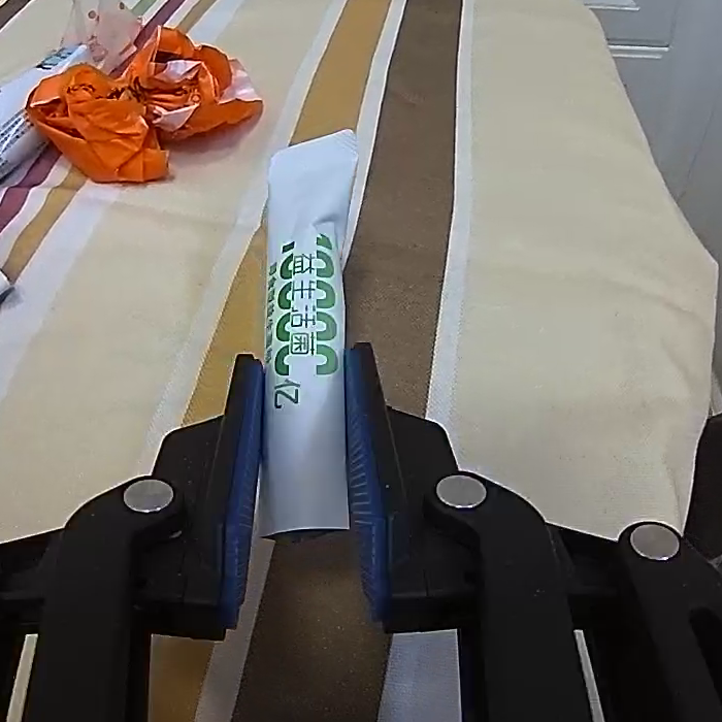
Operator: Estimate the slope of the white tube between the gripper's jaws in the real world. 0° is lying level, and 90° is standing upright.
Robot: 1 deg
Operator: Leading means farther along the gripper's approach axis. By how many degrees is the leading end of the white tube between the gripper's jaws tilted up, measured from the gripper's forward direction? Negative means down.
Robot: 30
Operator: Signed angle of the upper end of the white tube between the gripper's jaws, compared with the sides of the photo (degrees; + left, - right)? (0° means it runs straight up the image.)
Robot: 0
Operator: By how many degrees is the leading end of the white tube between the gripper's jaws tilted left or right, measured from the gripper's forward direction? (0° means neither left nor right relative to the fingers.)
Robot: 1 deg right
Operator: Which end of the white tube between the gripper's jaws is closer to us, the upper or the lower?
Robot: lower
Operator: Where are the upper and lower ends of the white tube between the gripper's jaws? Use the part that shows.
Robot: <306, 129> and <304, 536>
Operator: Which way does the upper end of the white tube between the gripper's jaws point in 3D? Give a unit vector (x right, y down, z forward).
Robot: (-0.05, -0.85, 0.53)
